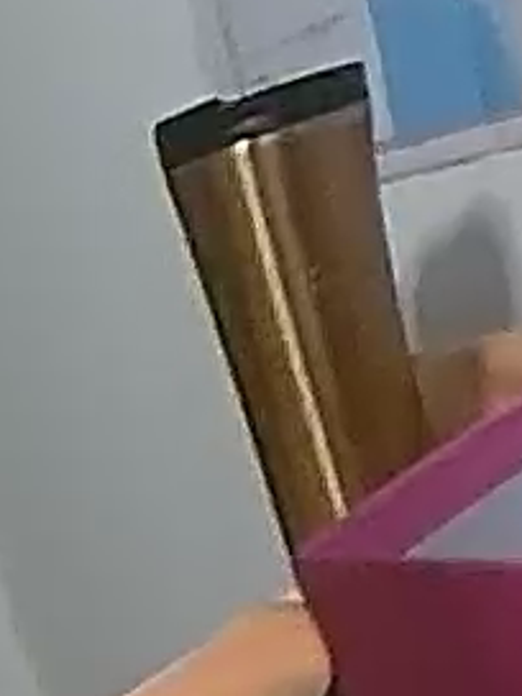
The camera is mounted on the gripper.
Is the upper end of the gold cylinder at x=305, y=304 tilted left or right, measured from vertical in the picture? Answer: left
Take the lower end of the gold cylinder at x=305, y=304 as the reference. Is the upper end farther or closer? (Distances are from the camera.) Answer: closer
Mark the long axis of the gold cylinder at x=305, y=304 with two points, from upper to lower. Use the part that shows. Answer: x=260, y=85 and x=363, y=522
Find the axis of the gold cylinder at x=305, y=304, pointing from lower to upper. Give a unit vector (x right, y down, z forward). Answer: (-0.29, -0.94, -0.19)
